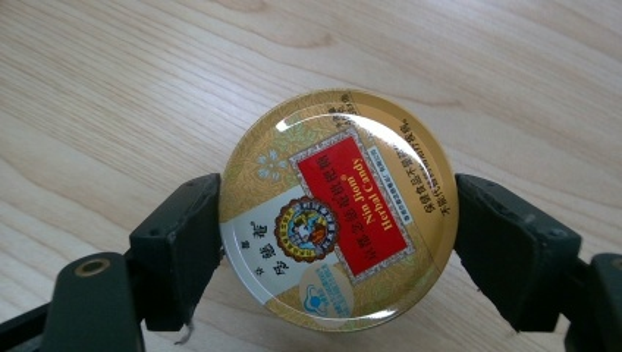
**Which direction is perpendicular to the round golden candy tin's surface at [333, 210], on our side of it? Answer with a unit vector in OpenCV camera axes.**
(-0.03, -0.02, -1.00)

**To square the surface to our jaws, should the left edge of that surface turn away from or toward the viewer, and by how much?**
Turn it toward the viewer by 2 degrees.

